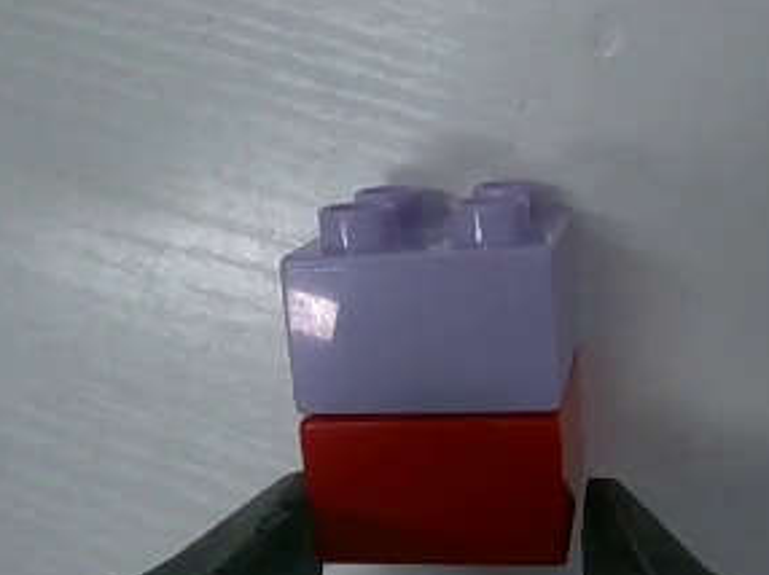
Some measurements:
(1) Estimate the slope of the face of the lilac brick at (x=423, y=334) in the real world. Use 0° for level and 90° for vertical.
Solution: 2 degrees
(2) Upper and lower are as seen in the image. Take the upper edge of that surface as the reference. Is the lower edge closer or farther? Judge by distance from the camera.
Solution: farther
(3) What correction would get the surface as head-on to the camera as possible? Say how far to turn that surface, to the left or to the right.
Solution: turn it to the right by 13 degrees
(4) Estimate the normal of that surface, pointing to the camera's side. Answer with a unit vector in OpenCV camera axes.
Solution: x=-0.25, y=0.20, z=-0.95
